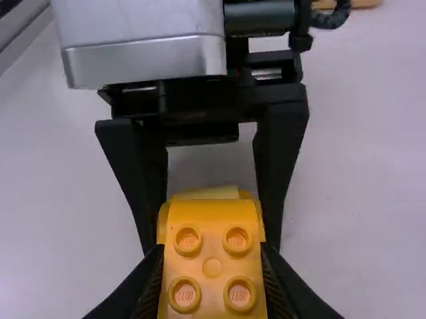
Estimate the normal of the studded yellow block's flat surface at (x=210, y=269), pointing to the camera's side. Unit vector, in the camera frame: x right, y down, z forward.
[-0.02, -0.60, -0.80]
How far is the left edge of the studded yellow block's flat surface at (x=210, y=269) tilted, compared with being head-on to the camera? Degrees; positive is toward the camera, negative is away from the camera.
-1
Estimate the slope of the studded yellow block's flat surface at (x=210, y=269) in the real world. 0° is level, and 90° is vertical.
3 degrees.
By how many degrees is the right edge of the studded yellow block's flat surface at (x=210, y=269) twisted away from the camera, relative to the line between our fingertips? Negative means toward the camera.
0
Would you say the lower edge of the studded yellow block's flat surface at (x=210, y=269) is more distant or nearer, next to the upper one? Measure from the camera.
Nearer.
